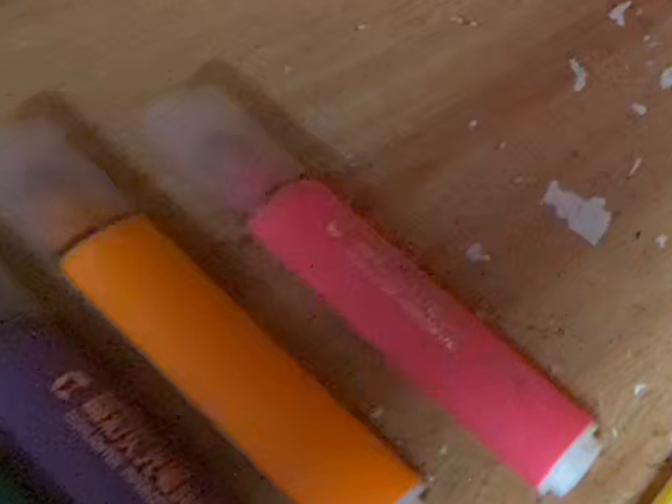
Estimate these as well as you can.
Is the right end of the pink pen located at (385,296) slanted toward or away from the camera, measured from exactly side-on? toward
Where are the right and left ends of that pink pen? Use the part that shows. (584,474) and (163,99)
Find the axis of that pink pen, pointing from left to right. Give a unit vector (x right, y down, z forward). (0.64, 0.68, -0.36)
